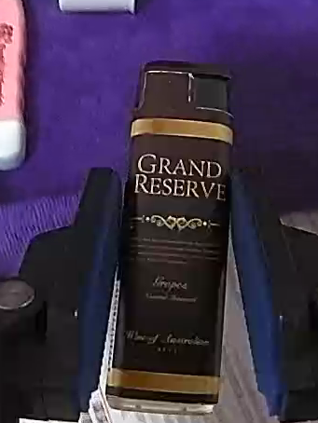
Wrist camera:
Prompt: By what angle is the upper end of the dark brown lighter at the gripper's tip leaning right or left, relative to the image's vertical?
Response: 3 deg right.

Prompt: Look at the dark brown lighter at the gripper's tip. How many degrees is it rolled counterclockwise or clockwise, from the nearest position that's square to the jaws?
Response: 4 deg clockwise.

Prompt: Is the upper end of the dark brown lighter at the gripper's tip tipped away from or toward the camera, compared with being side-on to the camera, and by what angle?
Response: 8 deg away.

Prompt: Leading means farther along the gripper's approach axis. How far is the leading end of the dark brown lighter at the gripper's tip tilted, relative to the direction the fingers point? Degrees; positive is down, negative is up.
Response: -48

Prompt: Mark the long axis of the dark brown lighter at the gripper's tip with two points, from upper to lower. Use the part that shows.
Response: (183, 64) and (167, 412)

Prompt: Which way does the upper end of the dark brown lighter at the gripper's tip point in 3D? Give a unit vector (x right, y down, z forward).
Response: [0.05, -0.98, 0.17]

